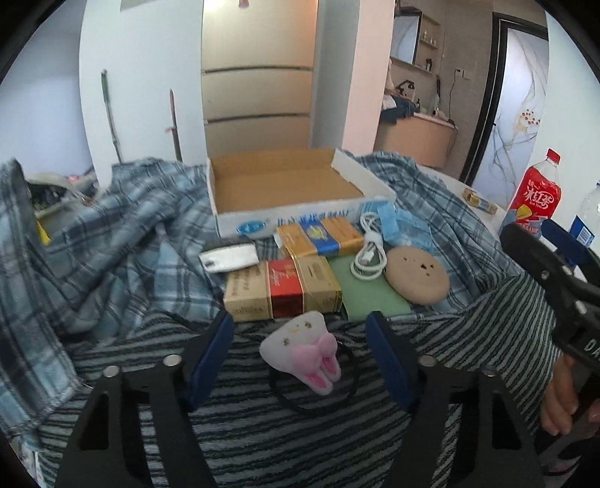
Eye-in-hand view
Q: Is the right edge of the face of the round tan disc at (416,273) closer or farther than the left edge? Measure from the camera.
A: farther
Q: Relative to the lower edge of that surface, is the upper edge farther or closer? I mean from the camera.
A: farther
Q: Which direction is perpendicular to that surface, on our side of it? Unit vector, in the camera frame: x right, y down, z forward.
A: x=0.13, y=-0.74, z=-0.66
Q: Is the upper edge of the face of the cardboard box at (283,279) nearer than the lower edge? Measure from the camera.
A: nope
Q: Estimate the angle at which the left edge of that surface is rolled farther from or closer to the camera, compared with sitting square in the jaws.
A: 1° farther from the camera
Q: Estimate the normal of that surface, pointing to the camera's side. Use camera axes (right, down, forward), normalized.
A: x=-0.01, y=-0.89, z=-0.46
